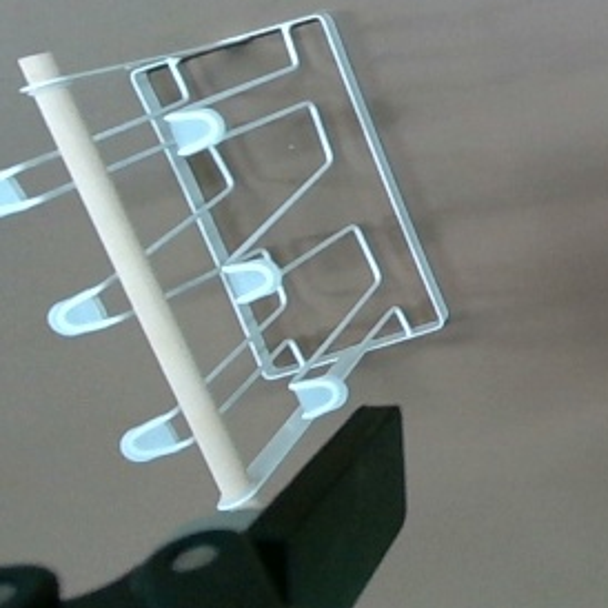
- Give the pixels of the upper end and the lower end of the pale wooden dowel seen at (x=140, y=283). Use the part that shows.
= (x=34, y=56) and (x=242, y=502)
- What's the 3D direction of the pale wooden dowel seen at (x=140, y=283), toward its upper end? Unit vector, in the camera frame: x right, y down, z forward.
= [-0.38, -0.88, -0.28]
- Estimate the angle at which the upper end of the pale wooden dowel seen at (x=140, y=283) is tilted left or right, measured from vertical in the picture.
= left by 25 degrees
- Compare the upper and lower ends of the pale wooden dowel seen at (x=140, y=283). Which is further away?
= the lower end
